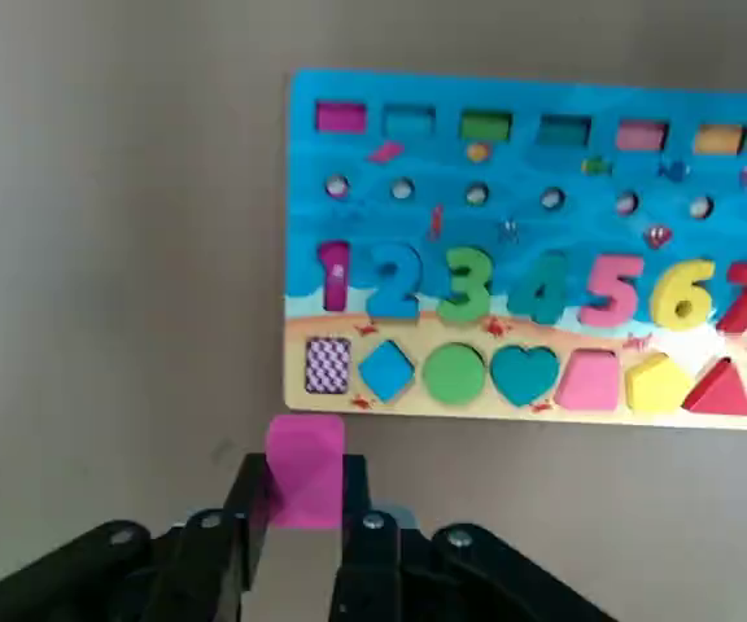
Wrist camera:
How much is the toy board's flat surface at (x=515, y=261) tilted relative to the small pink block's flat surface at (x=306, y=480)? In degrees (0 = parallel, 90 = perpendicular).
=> 7°.
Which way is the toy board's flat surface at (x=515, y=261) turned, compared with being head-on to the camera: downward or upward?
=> Down.
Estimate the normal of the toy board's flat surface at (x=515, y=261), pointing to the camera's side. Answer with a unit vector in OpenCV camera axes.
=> x=0.06, y=0.26, z=-0.96
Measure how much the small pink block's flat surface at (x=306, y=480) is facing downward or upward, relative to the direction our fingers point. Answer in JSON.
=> {"direction": "down", "degrees": 2}
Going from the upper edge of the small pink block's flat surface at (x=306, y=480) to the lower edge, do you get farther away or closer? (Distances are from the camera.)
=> Farther away.
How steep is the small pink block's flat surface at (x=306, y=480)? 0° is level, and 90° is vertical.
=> 8°.
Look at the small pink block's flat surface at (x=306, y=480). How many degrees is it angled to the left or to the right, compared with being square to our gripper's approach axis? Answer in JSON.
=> {"direction": "right", "degrees": 1}
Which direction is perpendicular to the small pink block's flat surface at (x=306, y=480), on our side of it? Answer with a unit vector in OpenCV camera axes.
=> x=0.07, y=0.14, z=-0.99
